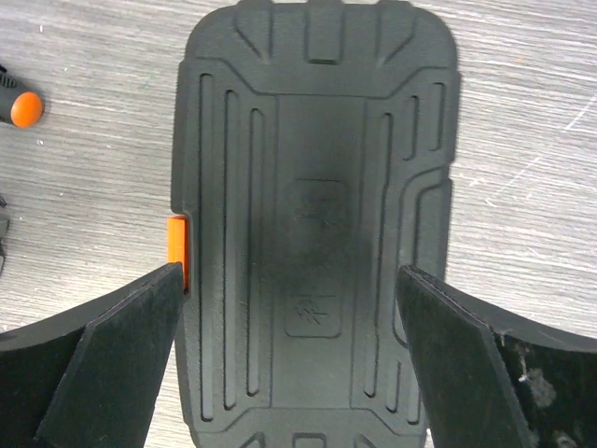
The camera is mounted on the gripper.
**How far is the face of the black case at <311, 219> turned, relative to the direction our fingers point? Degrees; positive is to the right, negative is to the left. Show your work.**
Normal (right, down, forward): x=0.00, y=0.10, z=-0.99
Fingers: x=-0.01, y=-0.76, z=0.65
Result: -1

